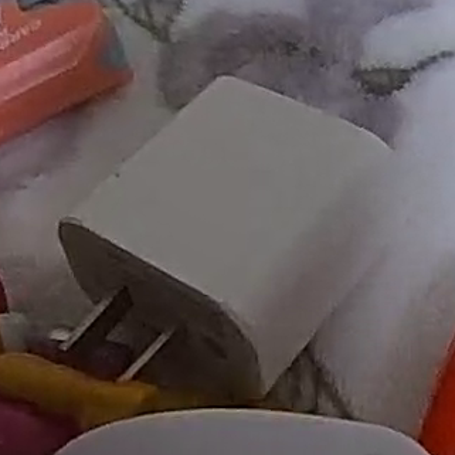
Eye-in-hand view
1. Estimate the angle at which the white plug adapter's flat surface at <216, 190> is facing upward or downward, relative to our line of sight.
up by 43 degrees
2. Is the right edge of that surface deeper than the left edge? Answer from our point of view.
nope
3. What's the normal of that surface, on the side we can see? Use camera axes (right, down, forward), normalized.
x=-0.10, y=-0.64, z=-0.76
